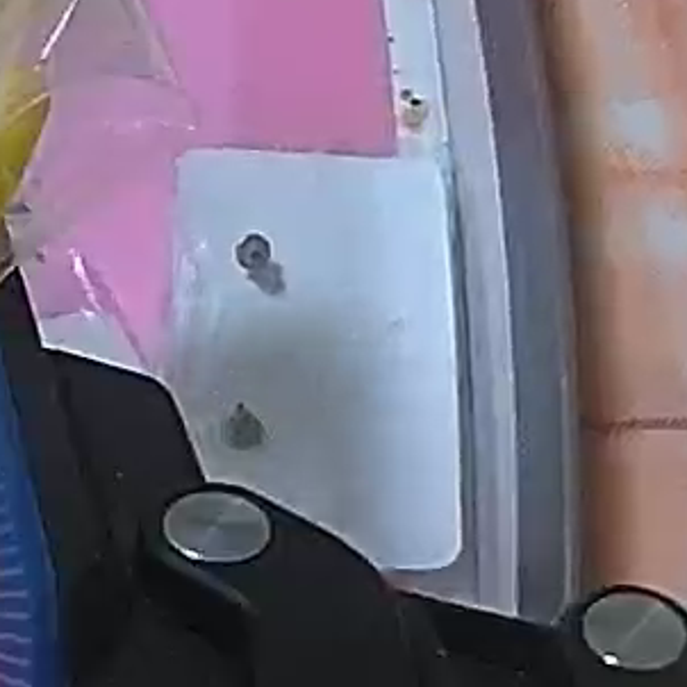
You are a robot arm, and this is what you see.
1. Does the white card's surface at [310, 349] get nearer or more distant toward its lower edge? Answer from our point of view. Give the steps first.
Normal (right, down, forward): x=0.14, y=-0.47, z=-0.87
Result: Nearer.
